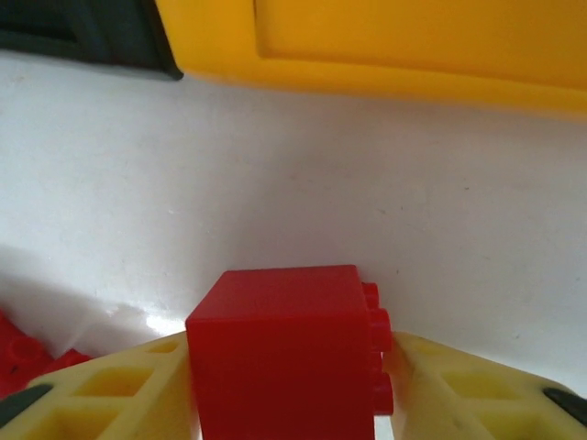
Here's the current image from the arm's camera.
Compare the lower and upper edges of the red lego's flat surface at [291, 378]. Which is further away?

Lower

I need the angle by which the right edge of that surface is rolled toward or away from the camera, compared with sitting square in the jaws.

3° toward

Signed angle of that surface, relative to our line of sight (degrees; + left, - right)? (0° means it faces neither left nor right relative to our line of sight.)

4

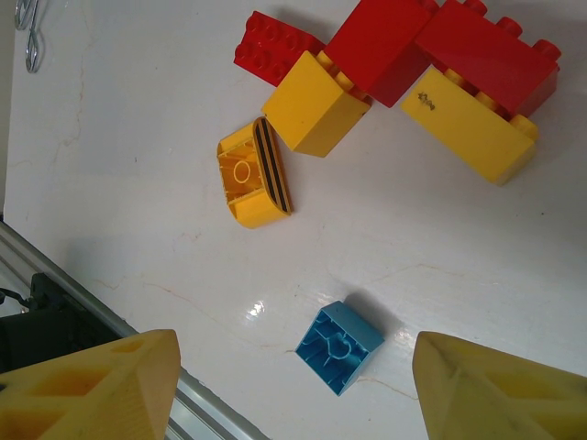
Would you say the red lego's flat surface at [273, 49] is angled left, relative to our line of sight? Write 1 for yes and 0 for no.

1

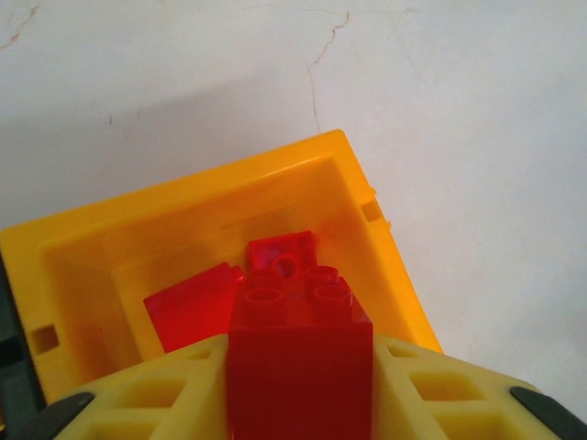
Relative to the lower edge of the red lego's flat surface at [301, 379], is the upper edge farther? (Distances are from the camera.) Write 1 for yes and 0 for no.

0

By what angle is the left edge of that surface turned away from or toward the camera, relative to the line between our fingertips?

5° toward

